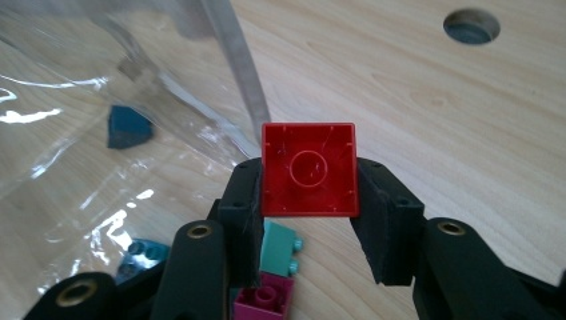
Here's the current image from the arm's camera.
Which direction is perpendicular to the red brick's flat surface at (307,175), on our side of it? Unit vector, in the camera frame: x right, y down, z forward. x=-0.04, y=-0.21, z=-0.98
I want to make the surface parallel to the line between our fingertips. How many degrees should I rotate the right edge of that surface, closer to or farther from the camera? Turn it 3° farther from the camera
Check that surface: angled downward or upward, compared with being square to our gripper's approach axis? Up
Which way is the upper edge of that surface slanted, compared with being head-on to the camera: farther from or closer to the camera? Farther
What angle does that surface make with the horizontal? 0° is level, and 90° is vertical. 13°
